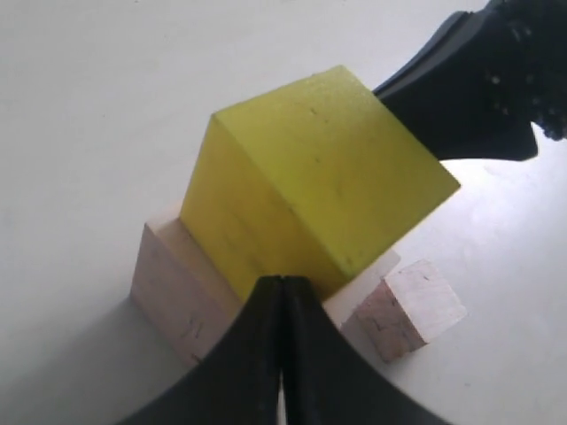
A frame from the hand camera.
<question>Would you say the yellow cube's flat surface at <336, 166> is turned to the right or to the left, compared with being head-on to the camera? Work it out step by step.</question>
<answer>Normal (right, down, forward): [0.30, -0.47, -0.83]
Result: Right</answer>
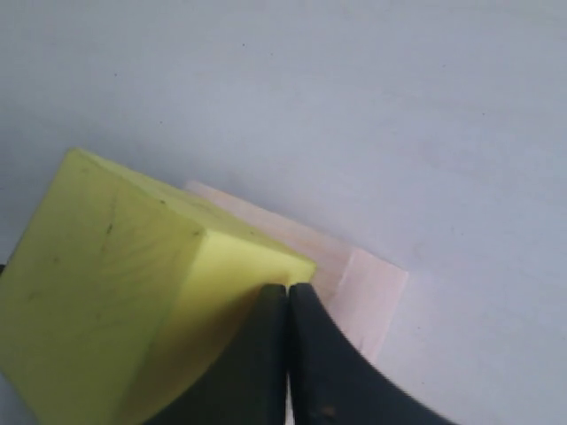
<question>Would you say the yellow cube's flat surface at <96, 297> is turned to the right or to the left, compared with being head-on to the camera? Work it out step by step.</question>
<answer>Normal (right, down, forward): [-0.46, -0.23, -0.86]
Result: Left</answer>
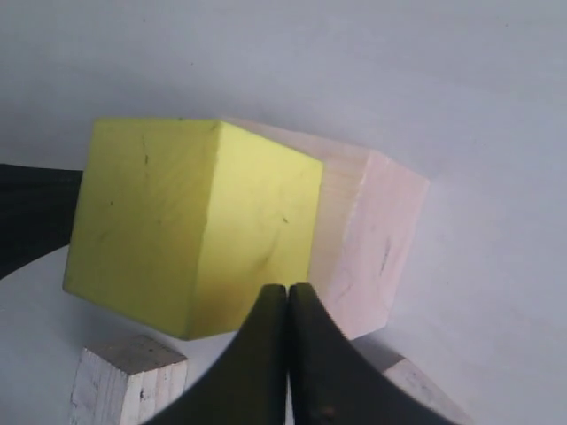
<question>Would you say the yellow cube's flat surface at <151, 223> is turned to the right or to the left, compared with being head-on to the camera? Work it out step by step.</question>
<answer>Normal (right, down, forward): [-0.54, -0.08, -0.84]
Result: Left</answer>
